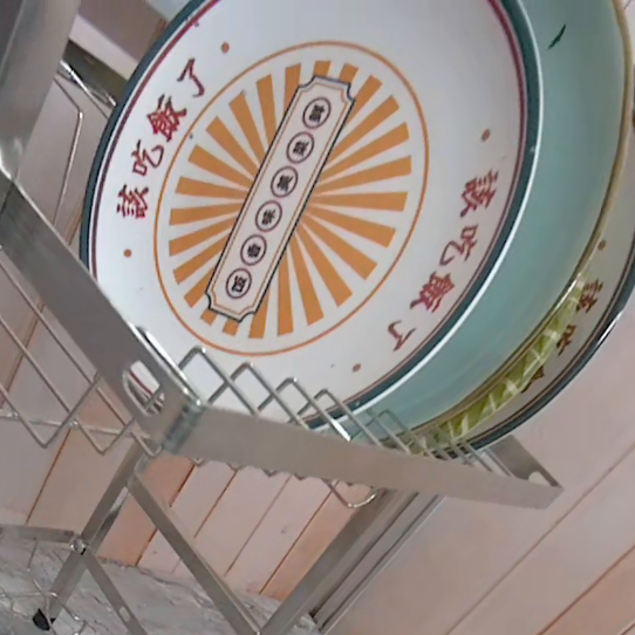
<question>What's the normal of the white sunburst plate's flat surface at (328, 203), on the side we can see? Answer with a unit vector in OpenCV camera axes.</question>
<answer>(-0.29, -0.40, -0.87)</answer>
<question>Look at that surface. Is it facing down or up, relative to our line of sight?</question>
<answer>Up.</answer>
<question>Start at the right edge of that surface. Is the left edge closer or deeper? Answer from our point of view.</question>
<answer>Deeper.</answer>
